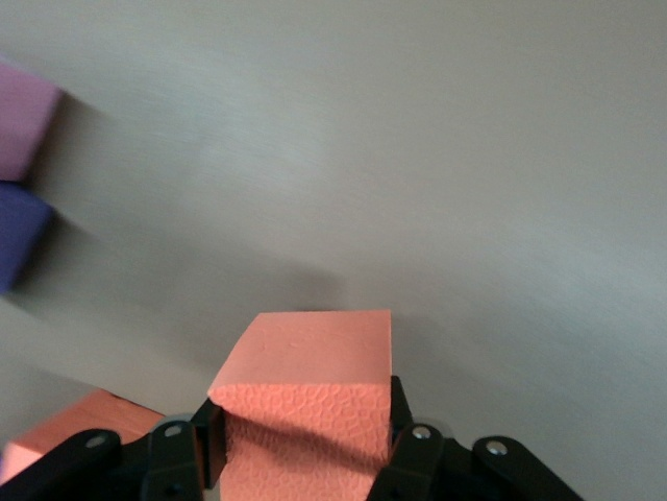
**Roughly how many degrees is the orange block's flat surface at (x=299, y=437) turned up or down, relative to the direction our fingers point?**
5° down

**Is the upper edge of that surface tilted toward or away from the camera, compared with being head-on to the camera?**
Toward the camera

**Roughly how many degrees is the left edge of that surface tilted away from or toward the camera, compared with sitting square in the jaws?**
5° away from the camera

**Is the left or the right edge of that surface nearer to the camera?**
The right edge

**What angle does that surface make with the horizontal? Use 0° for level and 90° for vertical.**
4°

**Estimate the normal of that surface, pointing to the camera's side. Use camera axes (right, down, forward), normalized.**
[-0.09, 0.17, -0.98]

